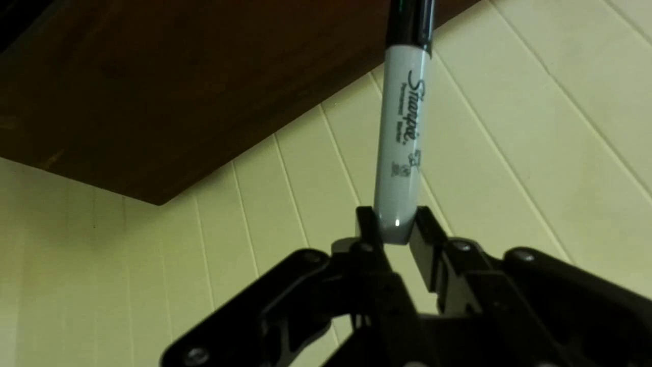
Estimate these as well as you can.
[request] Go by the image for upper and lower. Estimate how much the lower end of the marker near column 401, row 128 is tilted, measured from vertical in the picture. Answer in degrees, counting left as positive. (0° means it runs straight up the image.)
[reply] 4
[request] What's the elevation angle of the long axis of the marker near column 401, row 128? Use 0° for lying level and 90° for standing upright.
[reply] 49 deg
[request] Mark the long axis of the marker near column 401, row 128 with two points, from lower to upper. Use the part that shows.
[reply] column 393, row 243 and column 411, row 0
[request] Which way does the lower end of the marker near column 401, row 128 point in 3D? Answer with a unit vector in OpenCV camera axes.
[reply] [-0.05, 0.99, 0.10]
